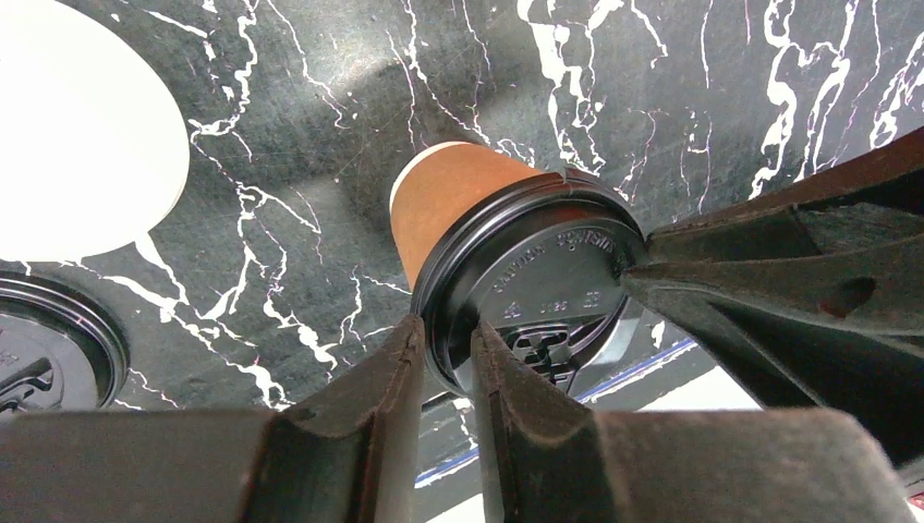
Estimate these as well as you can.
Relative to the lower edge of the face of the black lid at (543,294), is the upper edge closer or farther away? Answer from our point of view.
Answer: Closer.
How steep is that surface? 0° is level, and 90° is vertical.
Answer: 2°.
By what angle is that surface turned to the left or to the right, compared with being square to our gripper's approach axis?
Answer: Right by 22°.
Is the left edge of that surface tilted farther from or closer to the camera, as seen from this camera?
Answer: Closer.
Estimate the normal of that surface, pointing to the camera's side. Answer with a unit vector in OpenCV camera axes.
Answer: (0.38, 0.52, -0.77)
